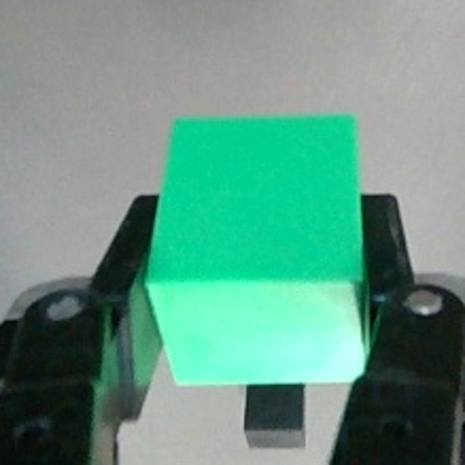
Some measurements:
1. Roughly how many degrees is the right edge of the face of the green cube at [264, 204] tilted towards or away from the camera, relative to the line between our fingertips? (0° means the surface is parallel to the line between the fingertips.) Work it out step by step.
Normal (right, down, forward): [-0.09, -0.56, -0.83]
Line between the fingertips: [0.99, 0.00, -0.11]
Result: 0°
